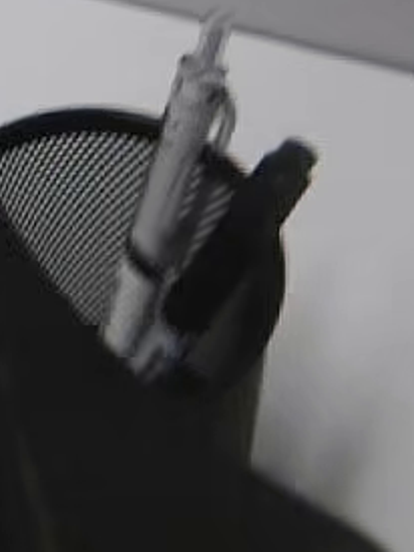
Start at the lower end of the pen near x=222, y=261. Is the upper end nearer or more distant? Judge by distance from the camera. Nearer
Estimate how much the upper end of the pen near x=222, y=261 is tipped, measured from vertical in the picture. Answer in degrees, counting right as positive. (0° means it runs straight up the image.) 34
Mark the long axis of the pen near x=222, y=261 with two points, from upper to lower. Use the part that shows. x=303, y=143 and x=141, y=379
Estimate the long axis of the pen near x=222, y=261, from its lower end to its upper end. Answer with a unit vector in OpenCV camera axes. [0.45, -0.66, -0.60]
